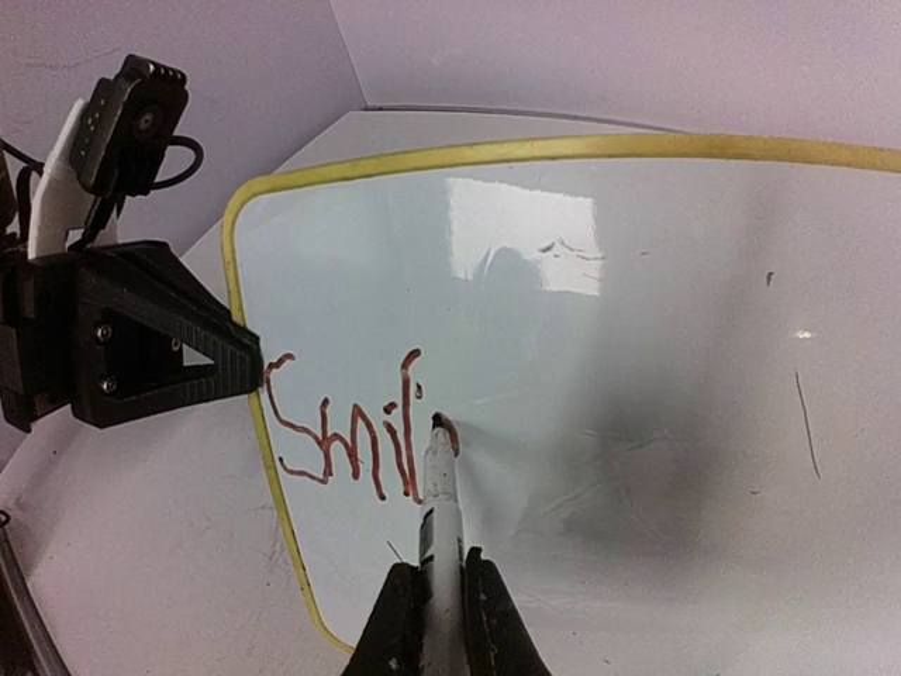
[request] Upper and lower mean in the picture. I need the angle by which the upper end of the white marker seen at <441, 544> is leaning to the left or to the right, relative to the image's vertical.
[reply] Left by 1 degree.
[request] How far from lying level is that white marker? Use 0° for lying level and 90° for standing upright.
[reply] 31 degrees.
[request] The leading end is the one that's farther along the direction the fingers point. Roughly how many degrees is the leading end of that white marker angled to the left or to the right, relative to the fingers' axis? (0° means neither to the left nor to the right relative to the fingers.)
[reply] Left by 1 degree.
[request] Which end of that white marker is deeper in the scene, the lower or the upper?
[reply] Upper.
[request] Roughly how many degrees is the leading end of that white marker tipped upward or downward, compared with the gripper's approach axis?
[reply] Down by 10 degrees.
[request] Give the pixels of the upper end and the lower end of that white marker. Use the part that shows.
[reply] <438, 413> and <444, 675>
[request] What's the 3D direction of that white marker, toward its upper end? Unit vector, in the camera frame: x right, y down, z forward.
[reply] [-0.03, -0.28, 0.96]
